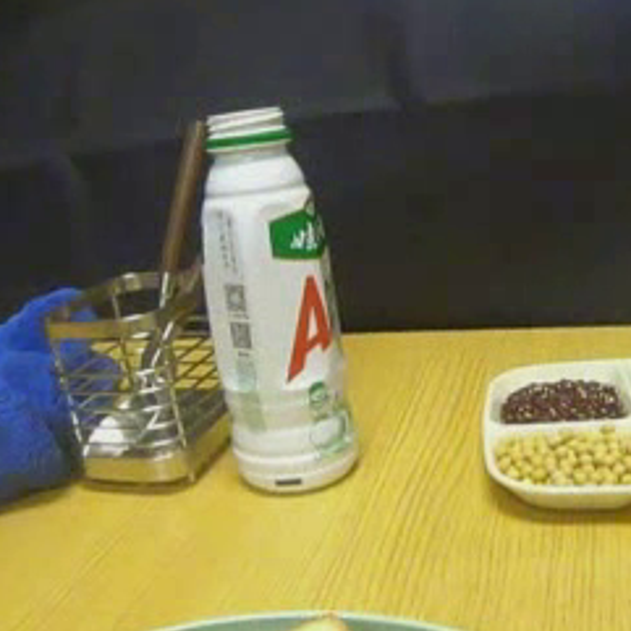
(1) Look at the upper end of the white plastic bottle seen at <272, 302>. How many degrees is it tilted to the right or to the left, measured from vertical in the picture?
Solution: Left by 8 degrees.
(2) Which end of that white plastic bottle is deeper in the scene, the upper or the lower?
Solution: Lower.
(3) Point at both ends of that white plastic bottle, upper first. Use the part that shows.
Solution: <247, 113> and <302, 491>
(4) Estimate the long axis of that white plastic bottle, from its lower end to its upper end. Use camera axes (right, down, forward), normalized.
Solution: (-0.12, -0.98, -0.18)
